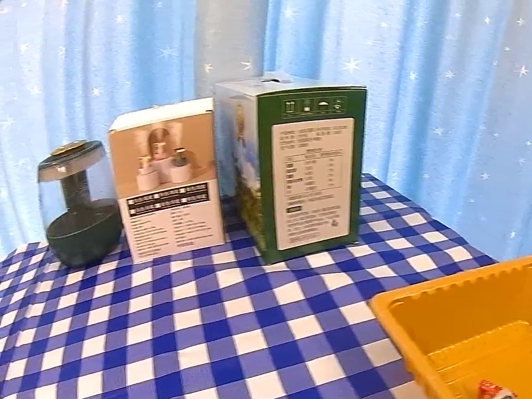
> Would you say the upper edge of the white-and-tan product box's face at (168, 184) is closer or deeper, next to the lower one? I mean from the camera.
Closer.
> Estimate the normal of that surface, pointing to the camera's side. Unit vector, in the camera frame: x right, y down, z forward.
x=0.14, y=0.34, z=-0.93
